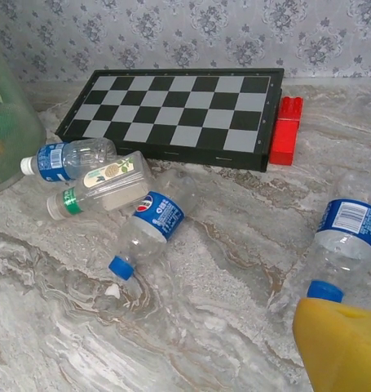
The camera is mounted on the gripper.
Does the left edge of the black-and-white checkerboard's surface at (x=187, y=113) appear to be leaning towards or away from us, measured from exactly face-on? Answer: away
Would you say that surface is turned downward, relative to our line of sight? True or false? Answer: false
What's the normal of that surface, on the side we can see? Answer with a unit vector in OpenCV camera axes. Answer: (-0.14, -0.55, -0.82)
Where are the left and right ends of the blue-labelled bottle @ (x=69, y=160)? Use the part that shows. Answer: (x=21, y=170) and (x=115, y=149)
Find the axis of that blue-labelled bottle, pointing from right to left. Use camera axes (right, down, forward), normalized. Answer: (-0.98, 0.17, 0.12)
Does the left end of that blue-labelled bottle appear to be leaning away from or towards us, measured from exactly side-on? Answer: away
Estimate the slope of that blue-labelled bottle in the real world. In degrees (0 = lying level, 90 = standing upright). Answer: 3°
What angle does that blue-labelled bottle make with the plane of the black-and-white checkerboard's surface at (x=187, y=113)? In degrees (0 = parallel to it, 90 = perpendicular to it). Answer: 3°
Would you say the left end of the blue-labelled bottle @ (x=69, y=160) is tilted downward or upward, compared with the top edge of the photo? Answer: down
